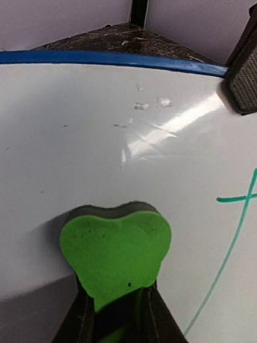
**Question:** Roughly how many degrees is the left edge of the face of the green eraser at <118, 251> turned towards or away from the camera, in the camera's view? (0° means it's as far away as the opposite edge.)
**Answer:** Towards by 5 degrees.

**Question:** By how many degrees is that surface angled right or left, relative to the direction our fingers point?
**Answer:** Right by 5 degrees.

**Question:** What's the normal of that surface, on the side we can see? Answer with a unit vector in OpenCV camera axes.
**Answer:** [0.13, -0.06, -0.99]

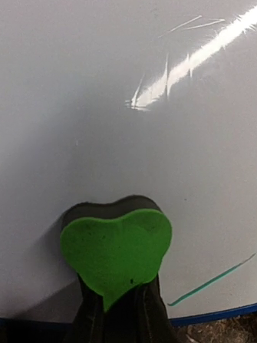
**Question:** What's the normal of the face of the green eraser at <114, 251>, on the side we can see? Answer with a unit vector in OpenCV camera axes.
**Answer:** [0.12, 0.07, -0.99]

